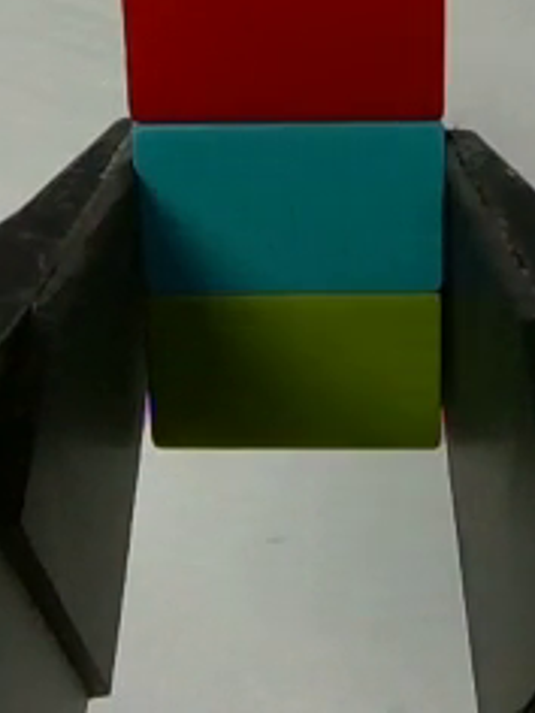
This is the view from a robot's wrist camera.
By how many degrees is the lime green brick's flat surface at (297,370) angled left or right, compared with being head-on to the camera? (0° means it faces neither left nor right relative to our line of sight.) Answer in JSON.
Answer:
{"direction": "left", "degrees": 5}
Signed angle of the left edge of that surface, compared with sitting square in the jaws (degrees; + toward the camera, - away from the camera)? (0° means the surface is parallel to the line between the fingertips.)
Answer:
-4
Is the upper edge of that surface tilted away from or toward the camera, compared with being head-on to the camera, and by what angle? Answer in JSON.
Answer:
{"direction": "toward", "degrees": 31}
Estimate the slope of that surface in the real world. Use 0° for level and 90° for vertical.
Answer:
14°
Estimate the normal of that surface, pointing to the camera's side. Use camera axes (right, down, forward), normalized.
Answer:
[-0.10, 0.50, -0.86]
